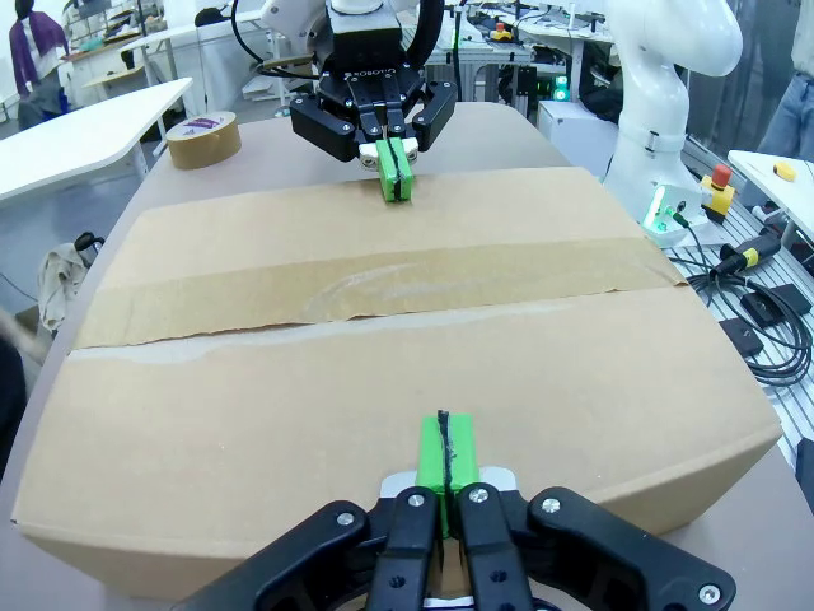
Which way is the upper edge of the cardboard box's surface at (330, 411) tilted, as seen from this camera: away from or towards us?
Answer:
away from us
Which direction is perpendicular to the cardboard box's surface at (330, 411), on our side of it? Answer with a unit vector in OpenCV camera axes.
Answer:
[-0.02, -0.77, -0.63]
